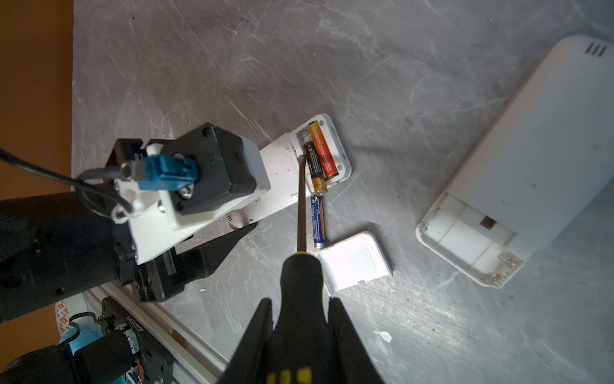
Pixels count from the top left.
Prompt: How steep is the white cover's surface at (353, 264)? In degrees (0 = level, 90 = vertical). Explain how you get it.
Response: Normal (right, down, forward): [-0.43, 0.15, -0.89]
Up: [-0.44, 0.07, -0.90]
Result: 5 degrees

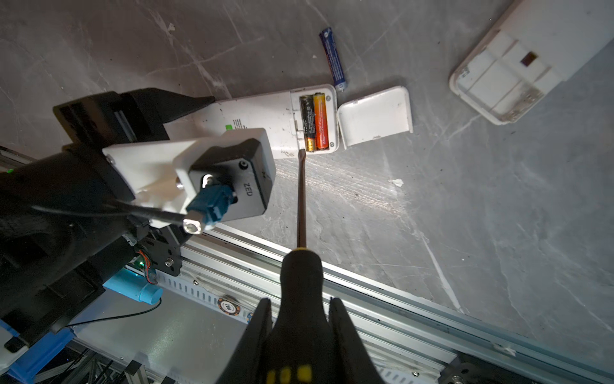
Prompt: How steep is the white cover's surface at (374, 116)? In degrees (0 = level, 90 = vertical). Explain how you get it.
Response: Normal (right, down, forward): [-0.24, 0.39, -0.89]
Up: [-0.22, 0.46, -0.86]
Result: 4 degrees

